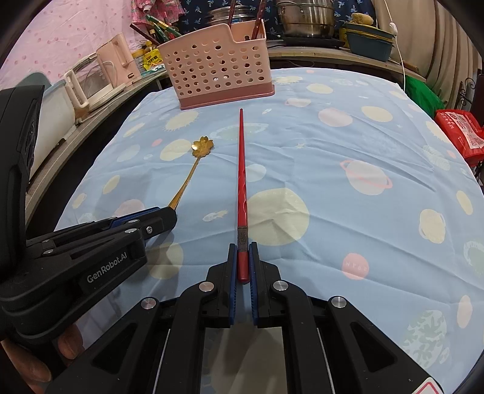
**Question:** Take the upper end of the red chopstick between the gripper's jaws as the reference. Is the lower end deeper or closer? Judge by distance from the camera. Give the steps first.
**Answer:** Ends: lower (x=243, y=283); upper (x=241, y=108)
Axis, upper to lower (right, down, forward): (0.01, 0.76, -0.65)
Result: closer

